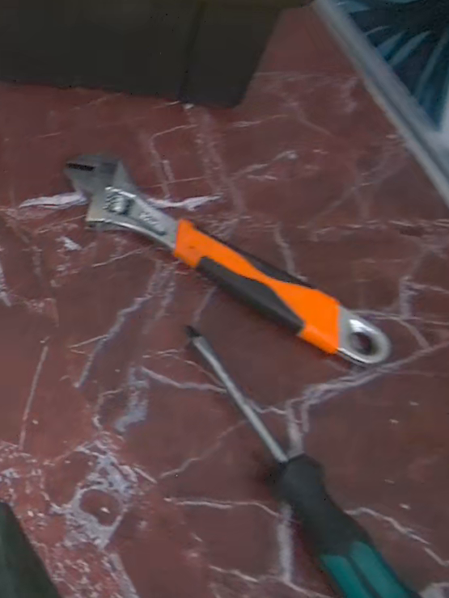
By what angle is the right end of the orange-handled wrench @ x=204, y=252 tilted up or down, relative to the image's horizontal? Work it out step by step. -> Ends: right x=385, y=359; left x=65, y=169
Result: 31° down
